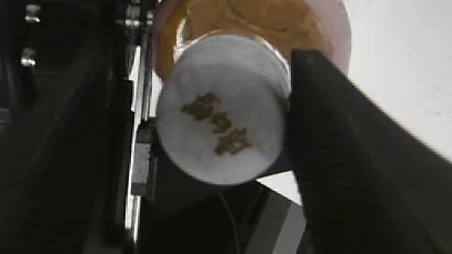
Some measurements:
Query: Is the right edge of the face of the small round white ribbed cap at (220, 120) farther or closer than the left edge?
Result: Closer.
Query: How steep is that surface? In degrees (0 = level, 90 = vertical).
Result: 4°.
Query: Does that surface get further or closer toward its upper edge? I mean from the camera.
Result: Closer.
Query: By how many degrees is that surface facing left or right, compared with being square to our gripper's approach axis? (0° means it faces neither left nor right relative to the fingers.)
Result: 18° left.
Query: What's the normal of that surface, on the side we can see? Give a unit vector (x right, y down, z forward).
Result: (-0.24, 0.43, -0.87)
